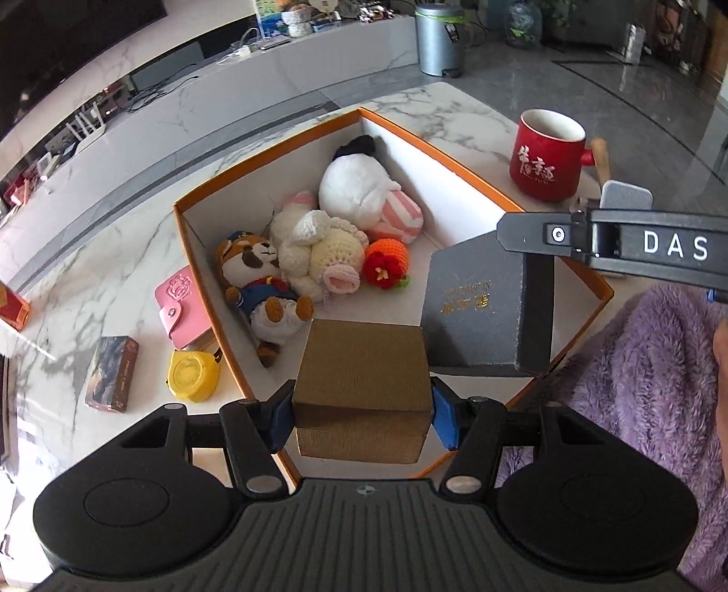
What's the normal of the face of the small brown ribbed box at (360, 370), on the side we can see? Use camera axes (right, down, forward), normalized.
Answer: (0.01, -0.81, -0.59)
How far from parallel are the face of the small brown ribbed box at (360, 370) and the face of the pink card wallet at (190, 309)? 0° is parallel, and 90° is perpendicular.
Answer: 22 deg.
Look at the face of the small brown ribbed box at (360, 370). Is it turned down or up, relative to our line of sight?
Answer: Up.
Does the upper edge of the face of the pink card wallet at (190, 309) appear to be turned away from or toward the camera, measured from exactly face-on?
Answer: Away from the camera.
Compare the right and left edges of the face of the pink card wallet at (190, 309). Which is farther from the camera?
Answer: The left edge.
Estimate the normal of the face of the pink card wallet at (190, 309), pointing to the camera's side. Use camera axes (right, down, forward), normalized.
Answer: (-0.11, -0.54, -0.84)
